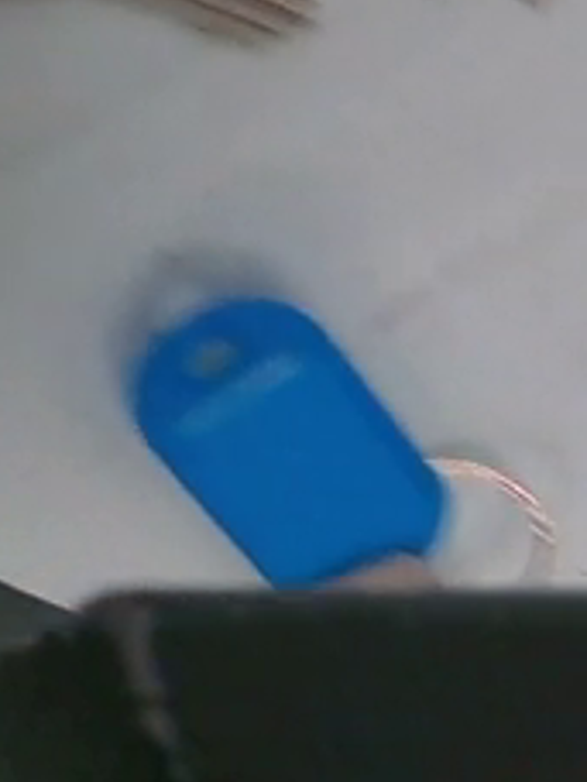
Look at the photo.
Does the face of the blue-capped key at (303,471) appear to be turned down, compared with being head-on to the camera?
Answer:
Yes
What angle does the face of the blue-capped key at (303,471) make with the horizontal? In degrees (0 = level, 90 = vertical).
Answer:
8 degrees
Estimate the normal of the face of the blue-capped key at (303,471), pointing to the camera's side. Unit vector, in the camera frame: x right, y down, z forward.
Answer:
x=0.46, y=0.50, z=-0.73
